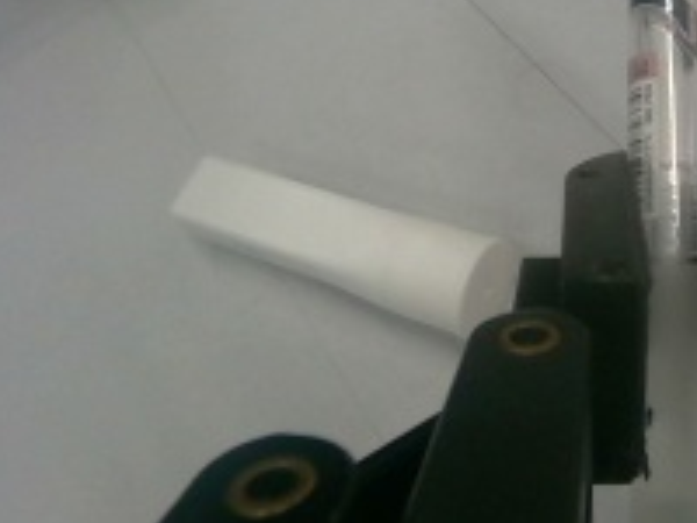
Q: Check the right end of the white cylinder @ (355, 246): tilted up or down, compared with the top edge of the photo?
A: Down.
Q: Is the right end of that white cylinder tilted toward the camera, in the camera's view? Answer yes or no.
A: Yes.
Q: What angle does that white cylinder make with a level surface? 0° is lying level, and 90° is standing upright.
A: 2 degrees.
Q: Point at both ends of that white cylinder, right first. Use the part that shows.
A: (513, 298) and (179, 189)
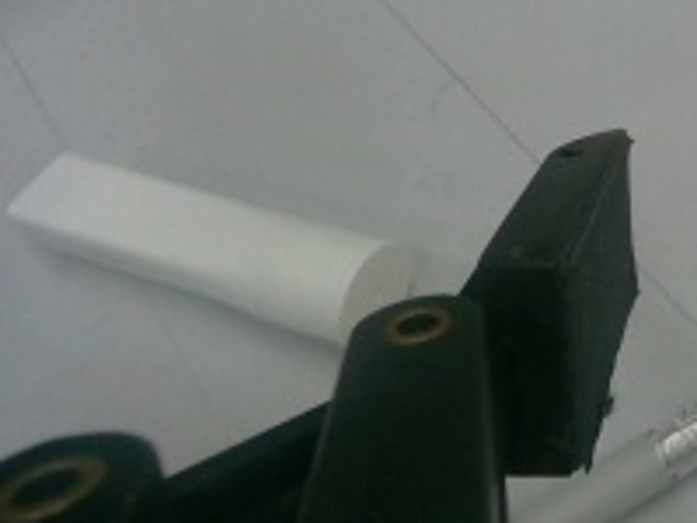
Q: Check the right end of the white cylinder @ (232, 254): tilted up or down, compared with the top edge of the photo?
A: Down.
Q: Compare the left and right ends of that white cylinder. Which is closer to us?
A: Right.
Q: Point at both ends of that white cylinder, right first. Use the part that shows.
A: (403, 303) and (19, 193)
